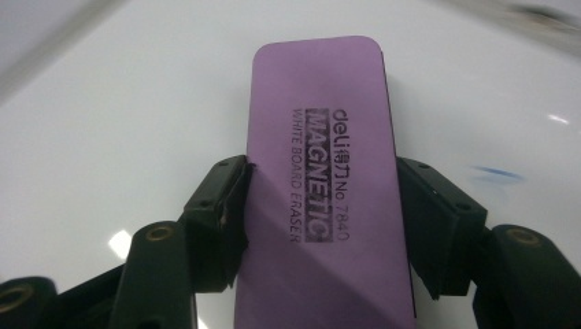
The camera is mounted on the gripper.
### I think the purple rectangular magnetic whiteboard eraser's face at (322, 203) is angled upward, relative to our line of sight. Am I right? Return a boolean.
True

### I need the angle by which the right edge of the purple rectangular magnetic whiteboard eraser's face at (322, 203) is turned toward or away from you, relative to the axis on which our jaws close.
Toward me by 7°

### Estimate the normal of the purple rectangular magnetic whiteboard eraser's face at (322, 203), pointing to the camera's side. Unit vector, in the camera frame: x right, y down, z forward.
(-0.12, -0.33, -0.94)

